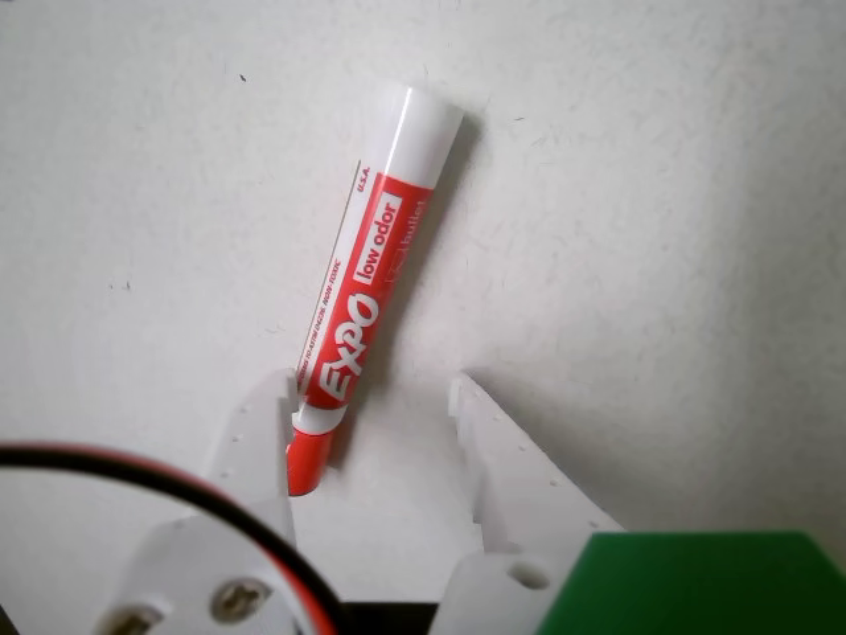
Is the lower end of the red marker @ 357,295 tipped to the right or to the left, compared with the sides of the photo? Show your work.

Ends: lower 291,494; upper 424,93
Result: To the left

